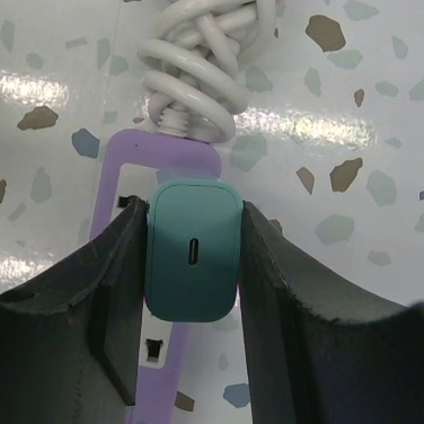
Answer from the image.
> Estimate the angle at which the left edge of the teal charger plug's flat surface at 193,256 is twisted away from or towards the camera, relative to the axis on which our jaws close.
5 degrees towards
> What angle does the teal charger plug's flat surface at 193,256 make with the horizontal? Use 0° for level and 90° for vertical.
3 degrees
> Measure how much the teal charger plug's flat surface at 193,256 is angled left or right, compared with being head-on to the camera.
5 degrees right
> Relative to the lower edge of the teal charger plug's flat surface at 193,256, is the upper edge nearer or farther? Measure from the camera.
nearer
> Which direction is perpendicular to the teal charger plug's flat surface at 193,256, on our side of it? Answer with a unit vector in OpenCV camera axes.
[0.12, 0.15, -0.98]
